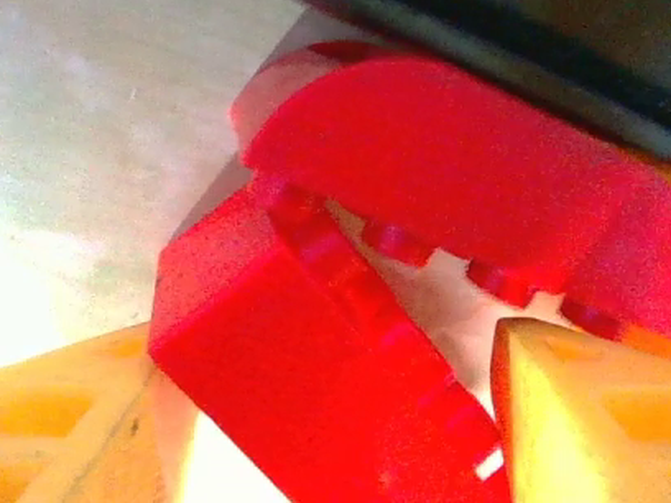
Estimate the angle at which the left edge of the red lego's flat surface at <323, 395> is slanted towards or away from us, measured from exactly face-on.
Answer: Towards by 2°
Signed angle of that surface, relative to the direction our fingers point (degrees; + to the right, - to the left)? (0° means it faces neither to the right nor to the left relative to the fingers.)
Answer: 5
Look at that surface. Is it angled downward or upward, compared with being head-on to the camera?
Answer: Down
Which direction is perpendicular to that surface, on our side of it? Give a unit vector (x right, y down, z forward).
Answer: x=0.05, y=0.40, z=-0.91
